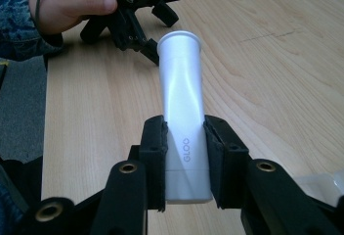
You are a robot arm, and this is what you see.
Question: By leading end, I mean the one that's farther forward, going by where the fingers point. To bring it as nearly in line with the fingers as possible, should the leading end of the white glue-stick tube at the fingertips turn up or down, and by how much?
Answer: Turn it down by 57 degrees.

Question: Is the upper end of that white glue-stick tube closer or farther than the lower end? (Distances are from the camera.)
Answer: Farther.

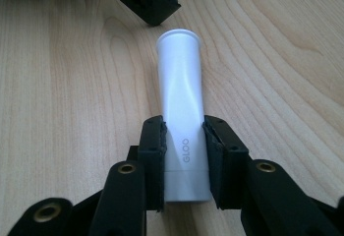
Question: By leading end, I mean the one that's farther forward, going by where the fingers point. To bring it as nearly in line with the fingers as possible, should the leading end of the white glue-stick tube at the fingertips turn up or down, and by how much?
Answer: Turn it down by 44 degrees.

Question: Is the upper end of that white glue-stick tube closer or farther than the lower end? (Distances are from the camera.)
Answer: Farther.

